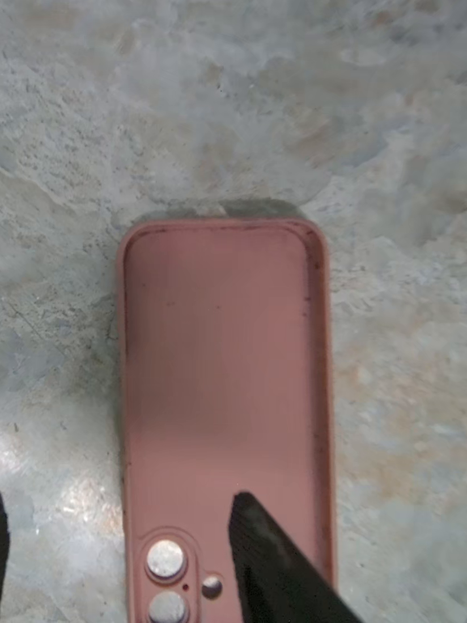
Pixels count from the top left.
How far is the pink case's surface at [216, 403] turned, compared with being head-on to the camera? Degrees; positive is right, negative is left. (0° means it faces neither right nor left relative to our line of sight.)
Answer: 14
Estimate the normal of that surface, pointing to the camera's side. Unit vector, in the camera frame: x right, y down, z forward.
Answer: (0.28, 0.06, -0.96)
